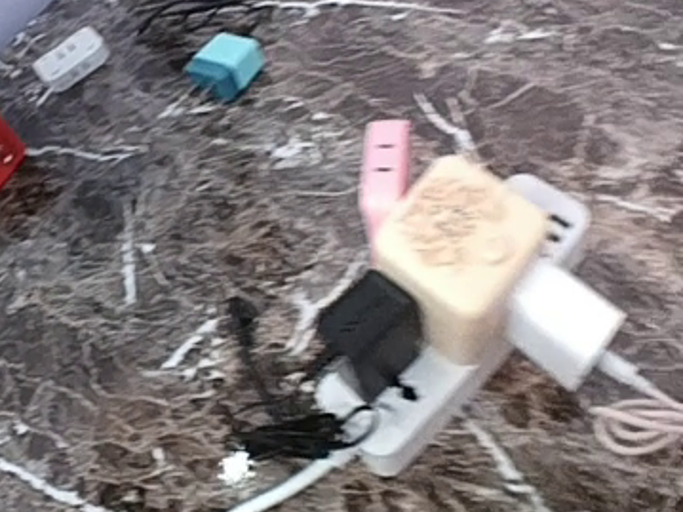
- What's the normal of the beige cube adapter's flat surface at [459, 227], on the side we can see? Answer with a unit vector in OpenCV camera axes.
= x=-0.15, y=-0.47, z=-0.87
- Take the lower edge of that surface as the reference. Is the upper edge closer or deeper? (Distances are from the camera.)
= Deeper.
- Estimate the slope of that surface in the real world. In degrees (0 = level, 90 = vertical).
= 6 degrees.
